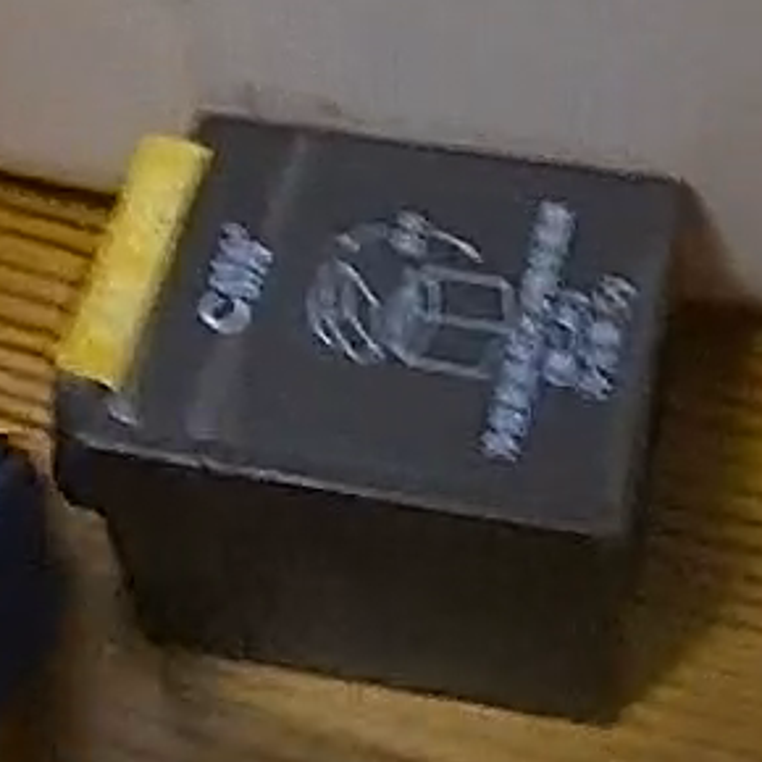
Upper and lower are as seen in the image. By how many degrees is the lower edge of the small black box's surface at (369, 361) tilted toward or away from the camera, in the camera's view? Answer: 33 degrees toward
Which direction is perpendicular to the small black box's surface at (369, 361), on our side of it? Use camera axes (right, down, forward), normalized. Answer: [-0.06, -0.54, -0.84]
